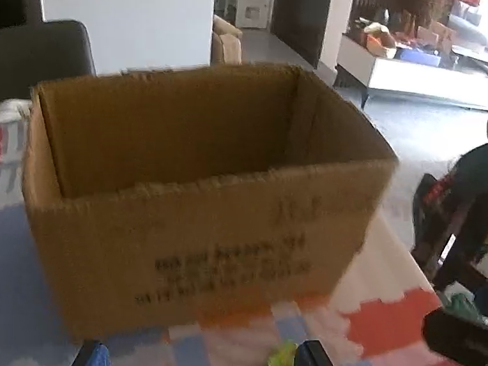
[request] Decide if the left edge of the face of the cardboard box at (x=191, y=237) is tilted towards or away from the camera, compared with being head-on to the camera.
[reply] towards
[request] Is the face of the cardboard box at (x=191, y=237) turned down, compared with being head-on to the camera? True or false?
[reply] true
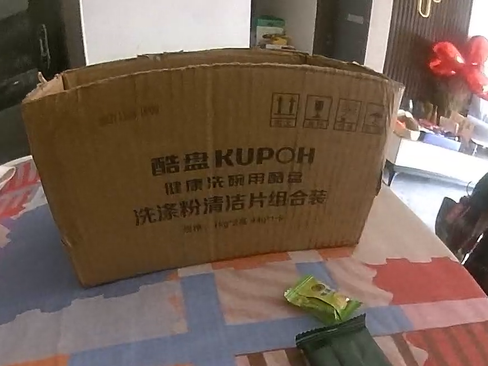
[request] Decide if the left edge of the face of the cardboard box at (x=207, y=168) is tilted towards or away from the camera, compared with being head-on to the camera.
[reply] towards
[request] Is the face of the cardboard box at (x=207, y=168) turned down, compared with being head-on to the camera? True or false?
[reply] true
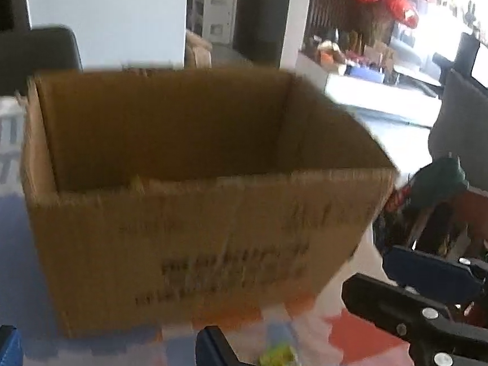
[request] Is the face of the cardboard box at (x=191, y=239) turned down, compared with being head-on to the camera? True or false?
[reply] true
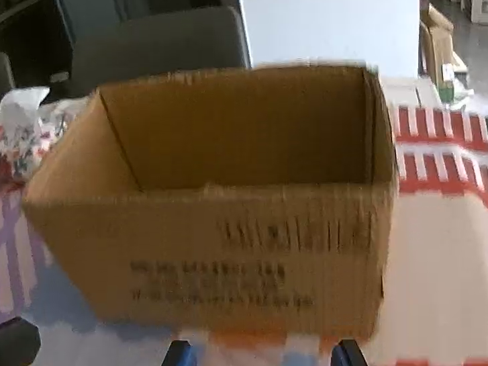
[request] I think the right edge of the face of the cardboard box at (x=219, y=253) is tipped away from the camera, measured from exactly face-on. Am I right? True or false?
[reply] false
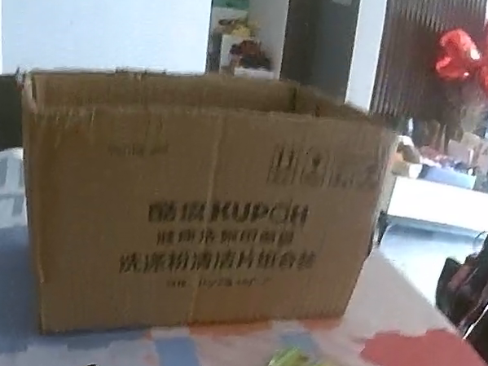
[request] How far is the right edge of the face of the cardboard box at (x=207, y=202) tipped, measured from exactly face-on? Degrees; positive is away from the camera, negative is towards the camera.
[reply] 18
